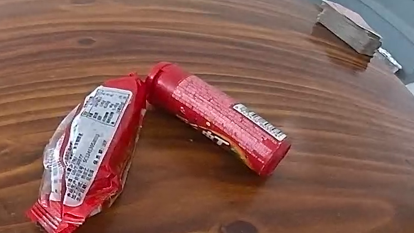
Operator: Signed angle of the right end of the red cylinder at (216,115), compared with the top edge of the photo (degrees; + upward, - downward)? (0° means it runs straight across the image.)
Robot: -34
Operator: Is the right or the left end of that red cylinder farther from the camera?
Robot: Left
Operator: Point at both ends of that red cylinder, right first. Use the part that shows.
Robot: (280,162) and (149,73)
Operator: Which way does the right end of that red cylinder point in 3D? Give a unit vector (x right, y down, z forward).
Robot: (0.78, 0.54, -0.31)
